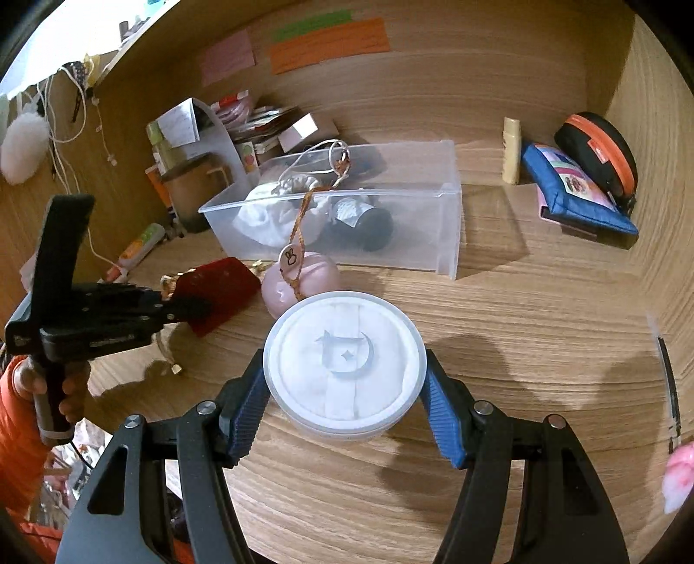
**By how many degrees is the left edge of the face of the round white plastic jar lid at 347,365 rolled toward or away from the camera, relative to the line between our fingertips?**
1 degree away

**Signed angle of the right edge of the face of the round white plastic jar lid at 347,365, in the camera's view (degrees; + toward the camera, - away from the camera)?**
1

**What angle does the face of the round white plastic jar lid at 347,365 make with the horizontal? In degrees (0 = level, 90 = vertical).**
11 degrees

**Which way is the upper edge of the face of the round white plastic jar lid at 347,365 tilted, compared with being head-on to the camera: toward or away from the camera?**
away

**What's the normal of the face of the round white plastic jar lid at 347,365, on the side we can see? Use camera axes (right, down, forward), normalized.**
x=-0.01, y=-0.70, z=-0.72

